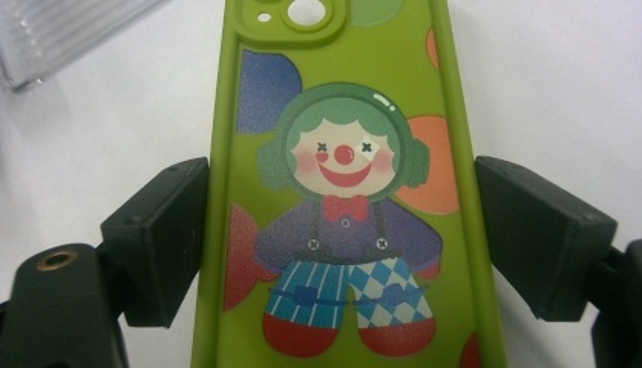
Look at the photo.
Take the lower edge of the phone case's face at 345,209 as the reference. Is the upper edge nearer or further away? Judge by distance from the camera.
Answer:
Further away
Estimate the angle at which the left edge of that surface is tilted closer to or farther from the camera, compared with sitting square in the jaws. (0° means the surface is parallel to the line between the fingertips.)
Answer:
Farther from the camera by 1°
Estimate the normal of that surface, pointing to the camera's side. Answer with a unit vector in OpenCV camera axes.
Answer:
[0.01, -0.31, -0.95]
